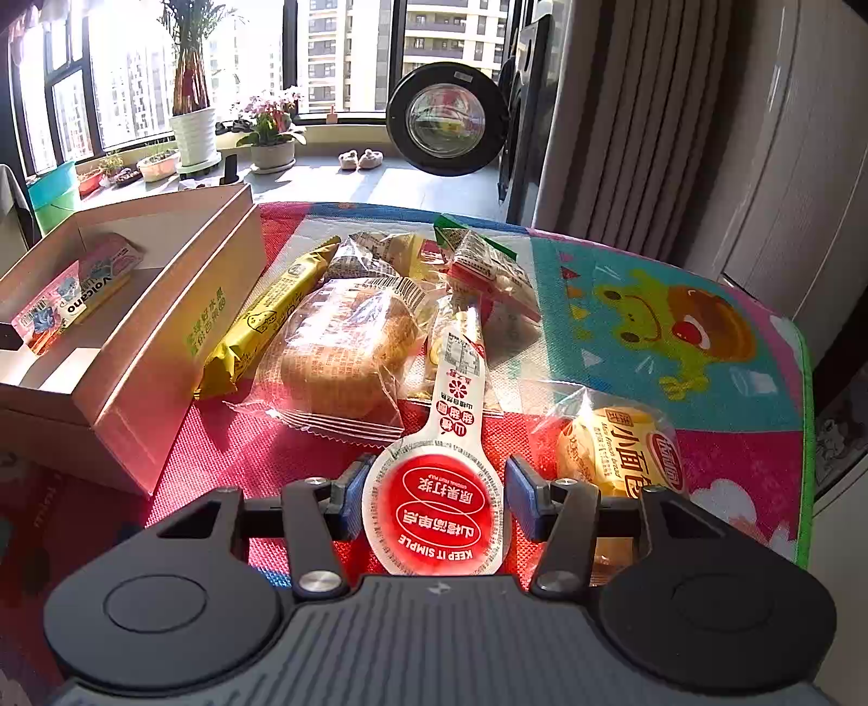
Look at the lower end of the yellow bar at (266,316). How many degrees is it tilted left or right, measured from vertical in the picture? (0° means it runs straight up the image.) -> 40° left.
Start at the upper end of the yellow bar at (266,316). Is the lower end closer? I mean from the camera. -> Yes.
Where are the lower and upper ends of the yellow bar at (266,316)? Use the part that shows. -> (200,402) and (339,236)
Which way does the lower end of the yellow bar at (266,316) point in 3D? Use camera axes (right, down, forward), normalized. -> (-0.27, 0.68, -0.68)
